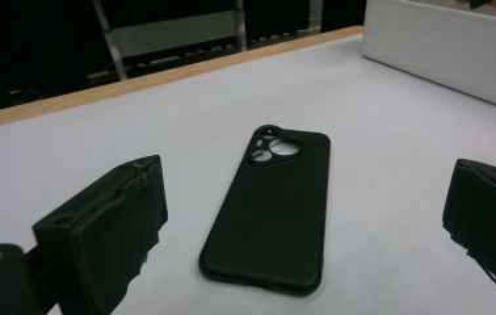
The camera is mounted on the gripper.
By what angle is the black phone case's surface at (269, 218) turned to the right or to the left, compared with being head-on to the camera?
1° to the left
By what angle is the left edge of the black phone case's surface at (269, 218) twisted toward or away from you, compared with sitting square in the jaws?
0°
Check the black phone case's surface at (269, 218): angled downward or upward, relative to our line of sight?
upward
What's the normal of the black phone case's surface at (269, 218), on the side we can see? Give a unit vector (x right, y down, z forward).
[-0.06, -0.78, -0.63]
